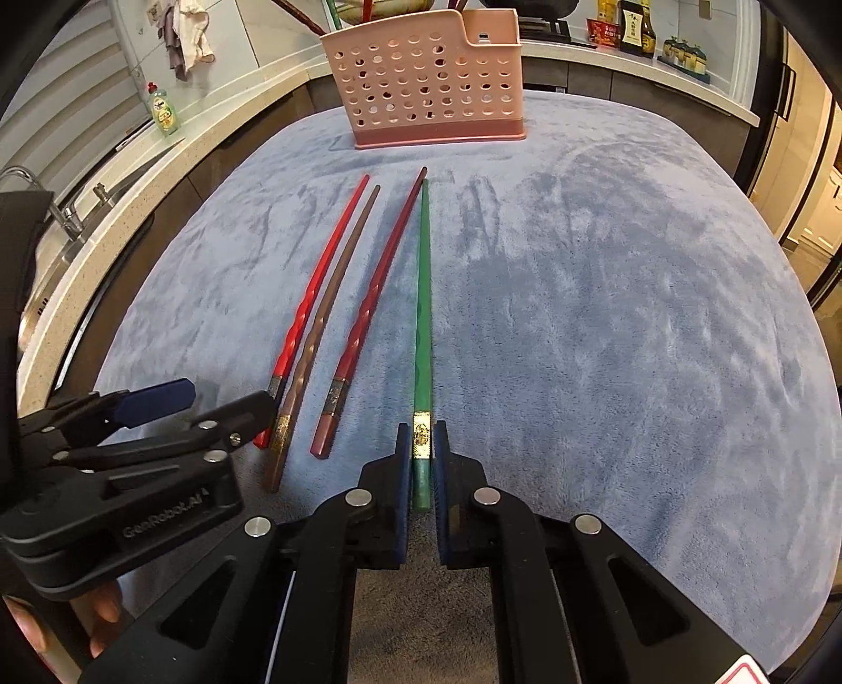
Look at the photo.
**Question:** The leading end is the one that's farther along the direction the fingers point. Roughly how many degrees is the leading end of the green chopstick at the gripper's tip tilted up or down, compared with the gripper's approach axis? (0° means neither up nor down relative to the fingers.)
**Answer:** 39° up.

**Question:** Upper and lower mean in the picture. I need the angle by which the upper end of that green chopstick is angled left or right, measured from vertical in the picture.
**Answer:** 1° right.

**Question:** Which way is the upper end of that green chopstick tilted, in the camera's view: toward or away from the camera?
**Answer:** Away.

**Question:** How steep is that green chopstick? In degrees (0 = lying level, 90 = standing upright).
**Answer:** 6°.

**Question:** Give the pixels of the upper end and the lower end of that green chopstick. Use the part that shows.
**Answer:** <425, 179> and <421, 511>

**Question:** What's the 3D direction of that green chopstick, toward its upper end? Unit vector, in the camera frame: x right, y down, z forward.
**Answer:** [0.02, -0.78, 0.62]

